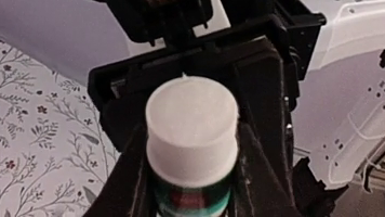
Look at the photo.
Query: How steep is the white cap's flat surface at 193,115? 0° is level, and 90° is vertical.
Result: 35 degrees
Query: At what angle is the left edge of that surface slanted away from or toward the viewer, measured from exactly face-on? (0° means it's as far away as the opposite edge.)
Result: 1 degree away
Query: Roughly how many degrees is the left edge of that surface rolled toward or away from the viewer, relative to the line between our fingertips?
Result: 1 degree away
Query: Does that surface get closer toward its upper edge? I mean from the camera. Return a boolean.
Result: false
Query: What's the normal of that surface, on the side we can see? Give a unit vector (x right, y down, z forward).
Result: [-0.02, -0.43, -0.90]
